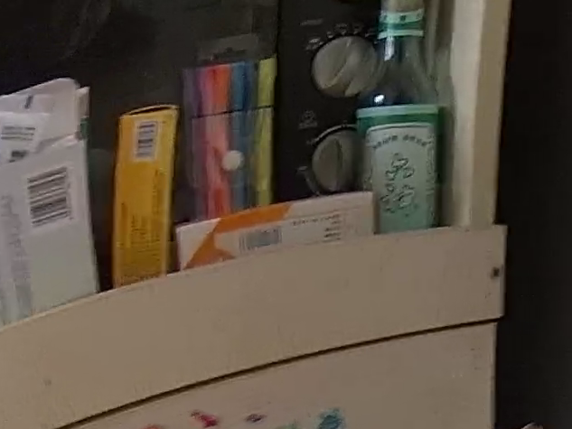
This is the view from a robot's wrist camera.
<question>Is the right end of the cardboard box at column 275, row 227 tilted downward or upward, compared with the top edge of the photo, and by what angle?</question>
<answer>upward by 11 degrees</answer>
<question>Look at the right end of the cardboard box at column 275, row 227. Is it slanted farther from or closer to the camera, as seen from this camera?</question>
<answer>farther from the camera</answer>
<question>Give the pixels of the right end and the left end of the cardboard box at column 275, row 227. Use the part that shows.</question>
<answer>column 374, row 211 and column 177, row 249</answer>
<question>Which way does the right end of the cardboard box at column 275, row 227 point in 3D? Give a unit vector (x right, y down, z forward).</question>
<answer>(0.95, -0.12, 0.30)</answer>
